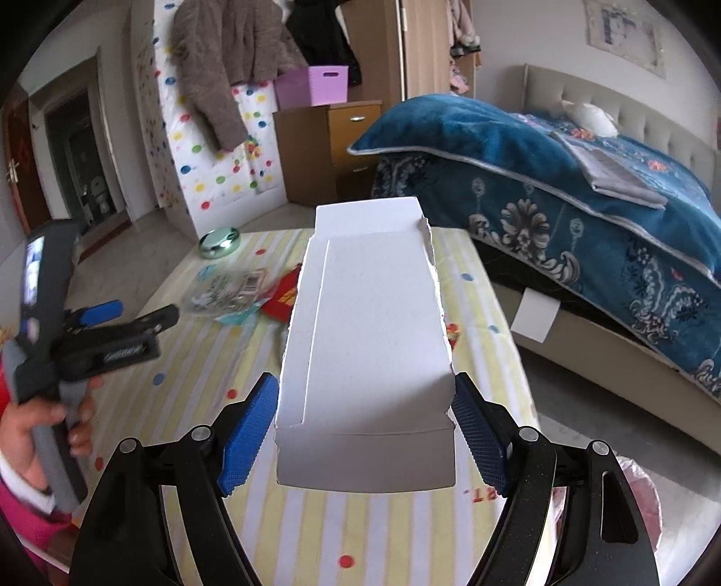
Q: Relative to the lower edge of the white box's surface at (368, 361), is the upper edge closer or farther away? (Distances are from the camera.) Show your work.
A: Normal (right, down, forward): (-0.13, -0.60, -0.79)
Result: Farther away.
